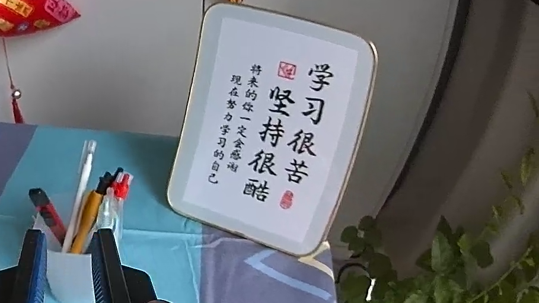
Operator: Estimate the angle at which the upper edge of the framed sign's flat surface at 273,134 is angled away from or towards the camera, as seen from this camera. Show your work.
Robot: Normal (right, down, forward): x=-0.06, y=0.17, z=-0.98
Result: Towards the camera by 8°
